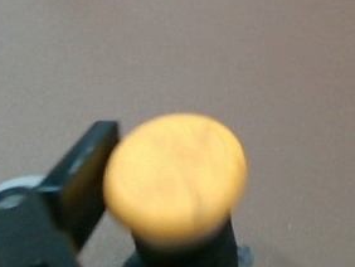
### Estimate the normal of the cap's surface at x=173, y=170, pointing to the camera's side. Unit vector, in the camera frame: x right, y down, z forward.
[-0.12, -0.64, -0.76]

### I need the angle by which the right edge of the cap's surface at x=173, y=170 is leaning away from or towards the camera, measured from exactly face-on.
Towards by 9°

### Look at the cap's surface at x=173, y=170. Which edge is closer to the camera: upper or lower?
Lower

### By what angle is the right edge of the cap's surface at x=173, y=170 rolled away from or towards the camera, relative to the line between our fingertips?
Away by 2°

